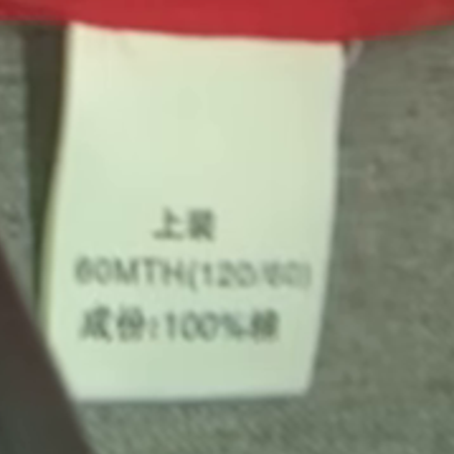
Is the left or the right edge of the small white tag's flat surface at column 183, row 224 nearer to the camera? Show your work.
Normal (right, down, forward): (0.55, 0.06, -0.83)
Result: Left.
